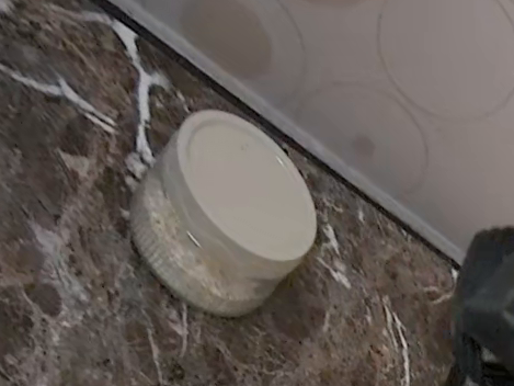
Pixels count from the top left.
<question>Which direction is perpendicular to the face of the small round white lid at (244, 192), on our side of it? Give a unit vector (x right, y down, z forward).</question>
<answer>x=0.47, y=-0.53, z=-0.70</answer>
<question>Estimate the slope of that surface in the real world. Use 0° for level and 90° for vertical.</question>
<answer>2°.</answer>
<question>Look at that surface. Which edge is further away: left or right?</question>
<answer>The right edge.</answer>
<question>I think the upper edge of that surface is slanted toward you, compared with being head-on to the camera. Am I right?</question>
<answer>No.</answer>
